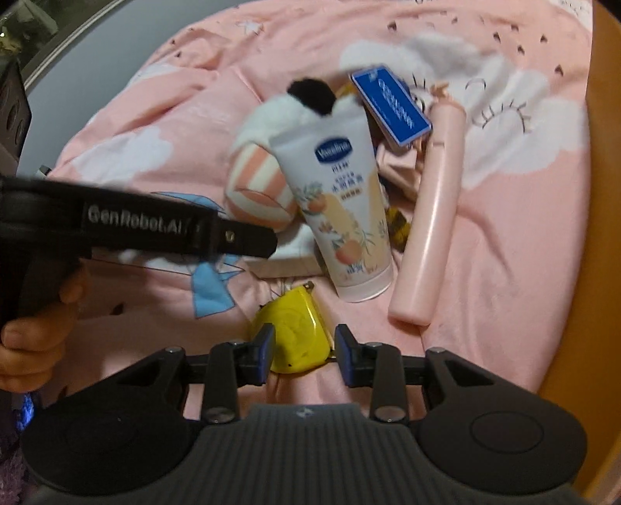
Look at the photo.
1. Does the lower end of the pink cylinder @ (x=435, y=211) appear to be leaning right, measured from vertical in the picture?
no
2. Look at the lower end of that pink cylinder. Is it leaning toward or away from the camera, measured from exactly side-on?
toward the camera
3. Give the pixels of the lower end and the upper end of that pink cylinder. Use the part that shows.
(x=407, y=322) and (x=451, y=99)
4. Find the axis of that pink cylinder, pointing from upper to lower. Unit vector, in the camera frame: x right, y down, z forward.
x=-0.31, y=0.94, z=-0.15
